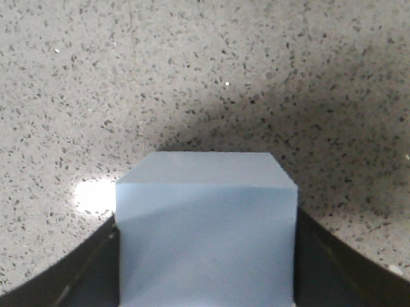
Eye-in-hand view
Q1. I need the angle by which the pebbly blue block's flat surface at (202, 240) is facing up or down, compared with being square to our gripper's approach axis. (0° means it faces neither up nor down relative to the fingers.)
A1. Up by 17 degrees.

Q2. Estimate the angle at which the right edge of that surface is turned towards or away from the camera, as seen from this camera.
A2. Towards the camera by 3 degrees.

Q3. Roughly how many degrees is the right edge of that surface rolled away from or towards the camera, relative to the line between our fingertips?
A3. Towards the camera by 1 degree.

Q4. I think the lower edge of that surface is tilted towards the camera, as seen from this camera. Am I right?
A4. Nope.

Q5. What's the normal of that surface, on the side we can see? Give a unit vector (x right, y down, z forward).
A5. (-0.04, 0.08, -1.00)

